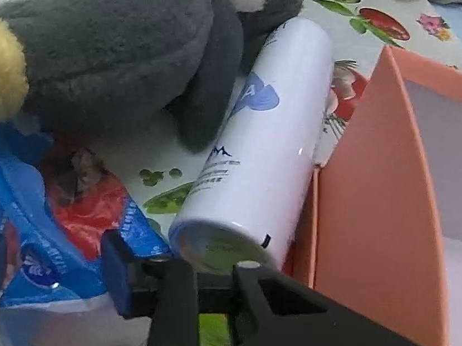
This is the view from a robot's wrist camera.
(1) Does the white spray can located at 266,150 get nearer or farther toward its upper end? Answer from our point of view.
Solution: farther
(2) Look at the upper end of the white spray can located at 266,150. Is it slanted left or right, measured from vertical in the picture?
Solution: right
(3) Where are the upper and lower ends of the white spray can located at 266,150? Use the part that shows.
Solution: 306,19 and 211,276
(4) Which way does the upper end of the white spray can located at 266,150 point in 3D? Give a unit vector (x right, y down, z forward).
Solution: x=0.33, y=-0.71, z=0.62
